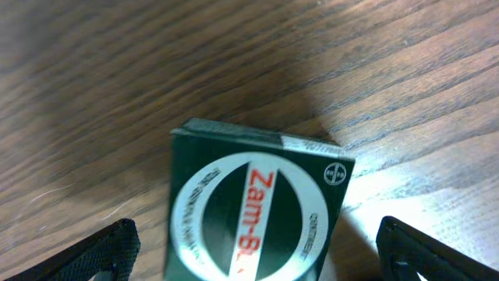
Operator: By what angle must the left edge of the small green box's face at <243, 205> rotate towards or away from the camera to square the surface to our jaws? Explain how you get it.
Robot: Normal (right, down, forward): x=-0.02, y=0.24, z=-0.97
Line between the fingertips: x=1.00, y=0.01, z=-0.01
Result: 0°
